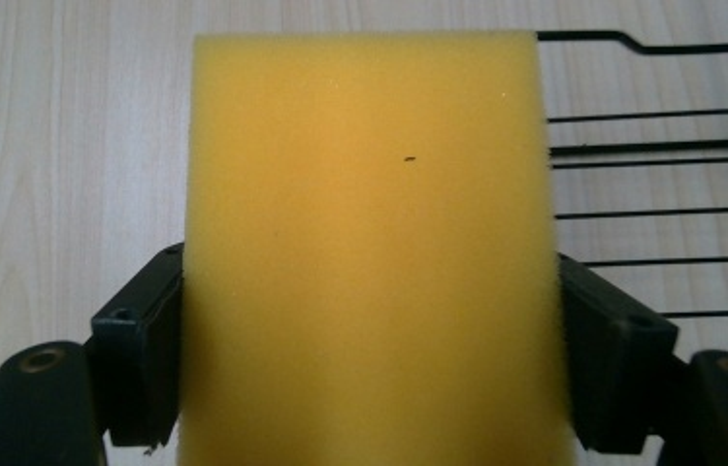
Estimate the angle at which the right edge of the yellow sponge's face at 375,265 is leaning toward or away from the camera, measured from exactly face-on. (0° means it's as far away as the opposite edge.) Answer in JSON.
{"direction": "away", "degrees": 7}
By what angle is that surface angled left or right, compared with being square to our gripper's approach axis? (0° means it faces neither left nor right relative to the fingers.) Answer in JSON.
{"direction": "left", "degrees": 1}
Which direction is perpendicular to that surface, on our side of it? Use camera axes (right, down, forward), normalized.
[0.10, -0.08, -0.99]
